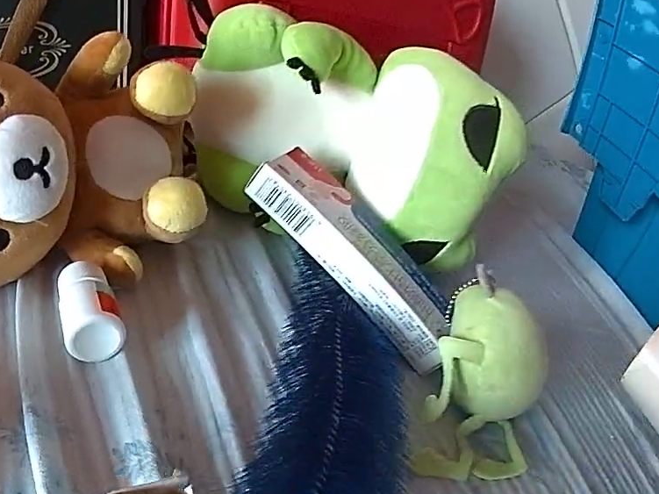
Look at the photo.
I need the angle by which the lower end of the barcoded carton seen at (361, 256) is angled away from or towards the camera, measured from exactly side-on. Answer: 0 deg
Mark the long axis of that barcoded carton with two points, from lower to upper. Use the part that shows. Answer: (446, 360) and (267, 160)
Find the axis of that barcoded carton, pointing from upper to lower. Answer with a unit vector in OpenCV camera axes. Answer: [0.68, 0.73, -0.04]
